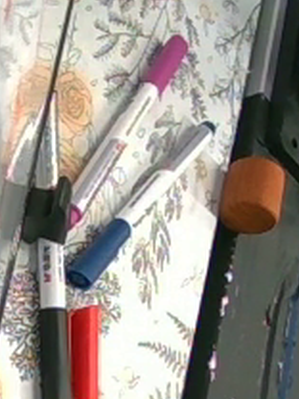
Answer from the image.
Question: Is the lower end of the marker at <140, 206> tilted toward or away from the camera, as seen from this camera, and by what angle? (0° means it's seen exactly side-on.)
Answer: 50 degrees toward

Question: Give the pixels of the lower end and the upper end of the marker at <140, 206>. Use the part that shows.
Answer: <72, 284> and <212, 123>

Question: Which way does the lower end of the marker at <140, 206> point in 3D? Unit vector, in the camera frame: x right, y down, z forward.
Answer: x=-0.42, y=0.49, z=-0.76

